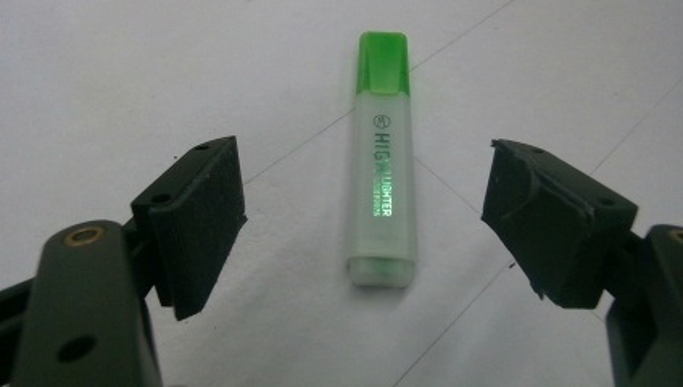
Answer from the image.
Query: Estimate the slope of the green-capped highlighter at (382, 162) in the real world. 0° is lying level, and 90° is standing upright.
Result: 1°.
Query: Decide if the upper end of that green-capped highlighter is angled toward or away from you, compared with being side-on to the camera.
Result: Away from me.
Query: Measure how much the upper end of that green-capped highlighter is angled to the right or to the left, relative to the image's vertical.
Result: 1° to the right.
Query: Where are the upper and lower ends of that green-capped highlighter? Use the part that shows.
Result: (383, 32) and (381, 285)
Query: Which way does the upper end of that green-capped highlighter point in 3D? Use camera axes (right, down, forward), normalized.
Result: x=0.06, y=-0.89, z=0.44
